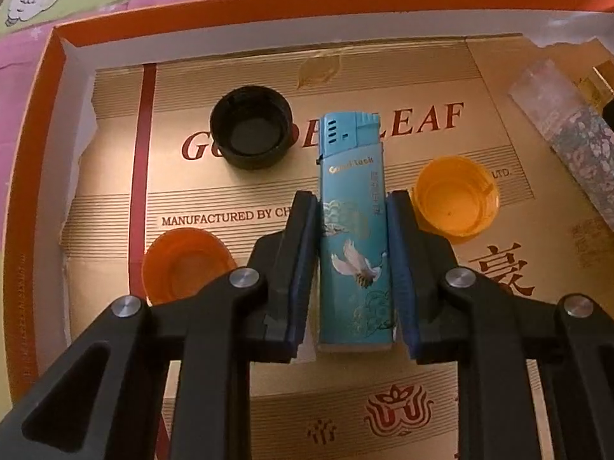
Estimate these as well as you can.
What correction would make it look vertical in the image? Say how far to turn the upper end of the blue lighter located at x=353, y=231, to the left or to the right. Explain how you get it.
Ends: upper x=349, y=112; lower x=357, y=350
Result: turn it 2° right
